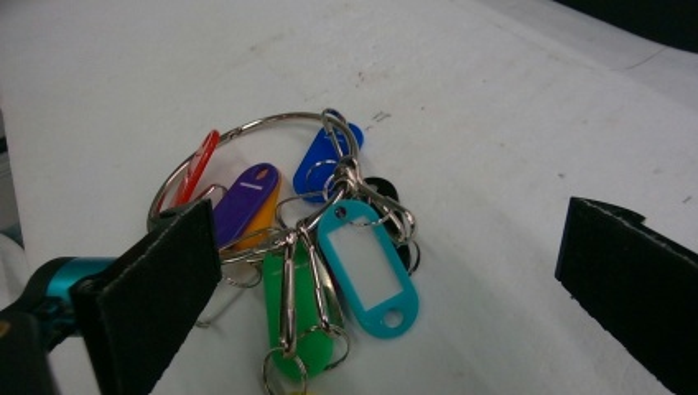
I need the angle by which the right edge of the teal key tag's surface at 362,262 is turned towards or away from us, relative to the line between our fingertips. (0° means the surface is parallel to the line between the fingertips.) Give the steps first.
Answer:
Normal (right, down, forward): [0.03, -0.25, -0.97]
Line between the fingertips: [1.00, 0.01, 0.01]
Result: Away from us by 1°
